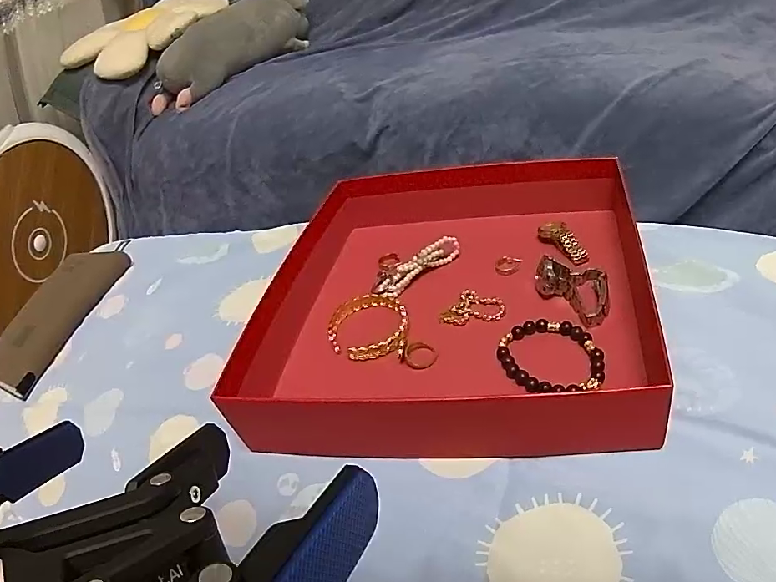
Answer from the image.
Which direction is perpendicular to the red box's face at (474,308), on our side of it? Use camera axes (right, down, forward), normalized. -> [-0.26, -0.77, -0.58]
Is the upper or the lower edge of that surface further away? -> The upper edge.
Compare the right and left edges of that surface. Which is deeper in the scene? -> The left edge.
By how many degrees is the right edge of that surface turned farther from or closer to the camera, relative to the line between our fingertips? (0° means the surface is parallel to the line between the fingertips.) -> 2° closer to the camera.
